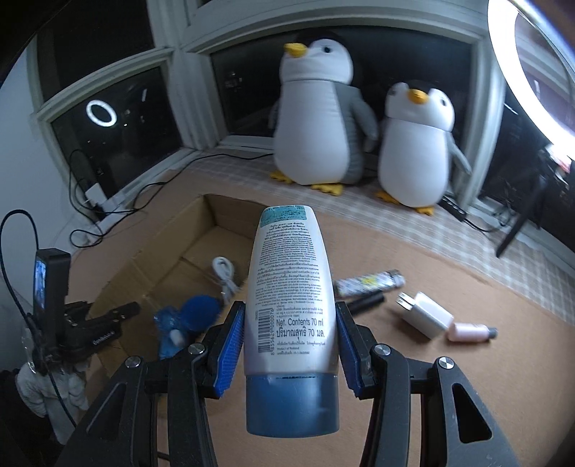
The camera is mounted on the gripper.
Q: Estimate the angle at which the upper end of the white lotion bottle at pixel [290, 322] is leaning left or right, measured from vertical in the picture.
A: Left by 1°.
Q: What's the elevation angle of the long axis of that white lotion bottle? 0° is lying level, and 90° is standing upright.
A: 7°.
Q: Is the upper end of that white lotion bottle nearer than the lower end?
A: Nope.
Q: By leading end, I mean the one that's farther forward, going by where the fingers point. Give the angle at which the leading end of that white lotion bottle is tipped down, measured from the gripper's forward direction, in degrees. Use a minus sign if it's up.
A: -41
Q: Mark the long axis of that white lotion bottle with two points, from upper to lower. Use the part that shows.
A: [289, 205] and [292, 437]
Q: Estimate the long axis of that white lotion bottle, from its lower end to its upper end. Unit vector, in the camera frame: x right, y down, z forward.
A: (0.00, -0.78, 0.62)
